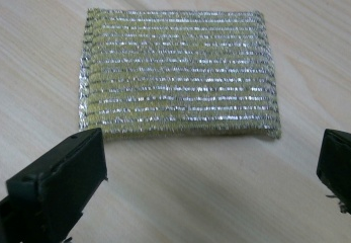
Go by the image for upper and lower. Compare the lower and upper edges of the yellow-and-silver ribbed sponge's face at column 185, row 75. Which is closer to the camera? the lower edge
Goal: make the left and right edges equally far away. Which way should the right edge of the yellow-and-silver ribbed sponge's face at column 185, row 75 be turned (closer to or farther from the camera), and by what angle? turn it 3° closer to the camera
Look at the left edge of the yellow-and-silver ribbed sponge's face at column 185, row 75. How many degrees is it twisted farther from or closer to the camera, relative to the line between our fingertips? 4° closer to the camera
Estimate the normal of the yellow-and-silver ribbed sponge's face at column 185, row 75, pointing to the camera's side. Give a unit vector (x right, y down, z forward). [0.01, -0.24, -0.97]
